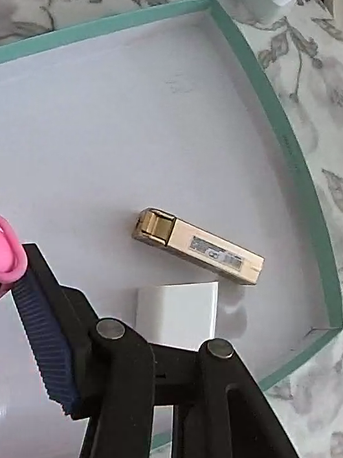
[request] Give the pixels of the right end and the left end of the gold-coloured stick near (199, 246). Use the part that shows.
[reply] (259, 275) and (138, 218)
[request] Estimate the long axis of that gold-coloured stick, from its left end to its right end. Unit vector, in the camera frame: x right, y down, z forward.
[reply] x=0.88, y=0.40, z=0.26
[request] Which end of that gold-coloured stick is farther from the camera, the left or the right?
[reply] Right
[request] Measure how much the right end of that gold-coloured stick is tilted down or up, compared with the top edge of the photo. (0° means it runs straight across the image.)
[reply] Down by 25 deg
